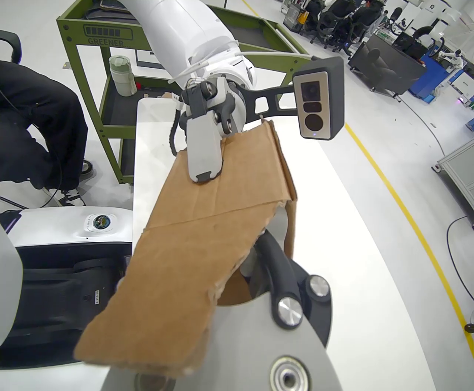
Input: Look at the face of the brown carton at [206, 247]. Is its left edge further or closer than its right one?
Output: Further.
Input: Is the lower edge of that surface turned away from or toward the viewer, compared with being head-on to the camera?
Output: Toward the viewer.
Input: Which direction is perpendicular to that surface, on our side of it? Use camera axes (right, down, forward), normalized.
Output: (-0.35, -0.68, -0.65)
